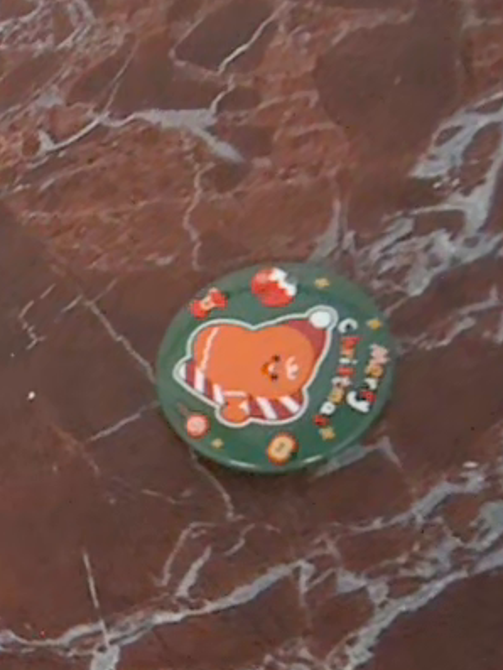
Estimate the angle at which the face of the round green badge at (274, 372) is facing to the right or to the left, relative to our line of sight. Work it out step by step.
Normal (right, down, forward): [-0.08, -0.45, -0.89]
Result: Left by 4°
